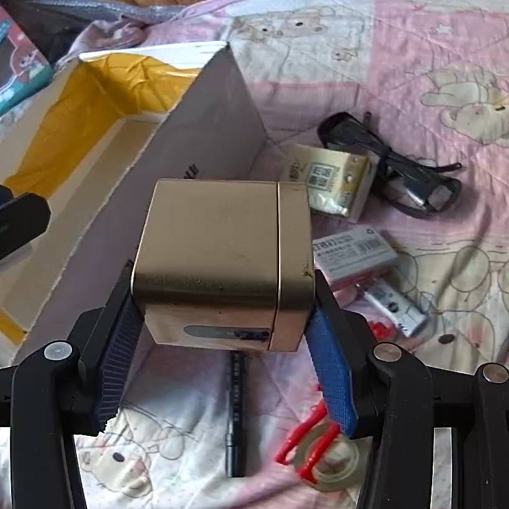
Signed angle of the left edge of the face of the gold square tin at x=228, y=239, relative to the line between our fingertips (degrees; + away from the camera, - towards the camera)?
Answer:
2
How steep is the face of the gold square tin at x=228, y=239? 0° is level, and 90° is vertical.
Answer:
20°
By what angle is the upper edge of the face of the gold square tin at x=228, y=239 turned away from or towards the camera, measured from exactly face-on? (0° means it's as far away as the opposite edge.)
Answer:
Away by 34°
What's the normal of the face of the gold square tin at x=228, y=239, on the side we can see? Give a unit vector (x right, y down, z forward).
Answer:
x=0.03, y=-0.53, z=-0.85
